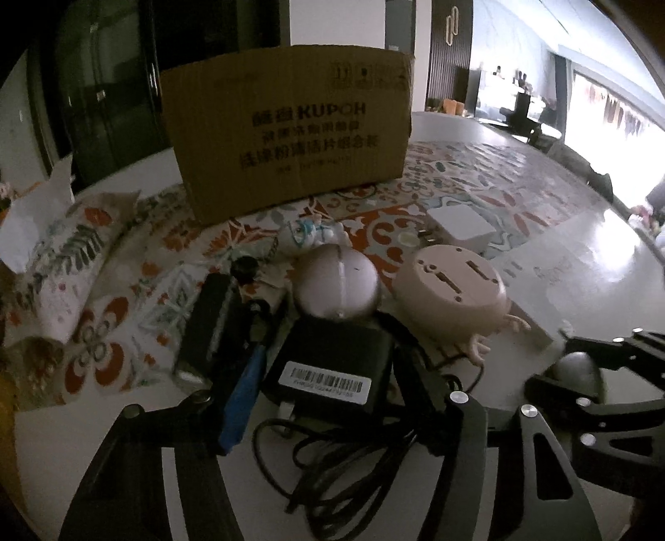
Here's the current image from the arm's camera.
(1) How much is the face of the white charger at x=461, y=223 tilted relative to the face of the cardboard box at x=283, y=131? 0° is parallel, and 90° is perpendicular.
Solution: 90°.
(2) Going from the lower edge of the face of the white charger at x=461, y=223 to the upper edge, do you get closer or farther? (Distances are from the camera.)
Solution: Farther.
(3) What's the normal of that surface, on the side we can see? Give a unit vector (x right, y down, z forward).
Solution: x=0.01, y=-0.69, z=-0.73
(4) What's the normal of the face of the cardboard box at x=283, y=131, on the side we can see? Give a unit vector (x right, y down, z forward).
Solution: x=0.44, y=0.66, z=-0.61
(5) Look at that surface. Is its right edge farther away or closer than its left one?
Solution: Farther away.
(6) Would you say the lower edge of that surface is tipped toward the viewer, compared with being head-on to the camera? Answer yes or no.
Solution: No.
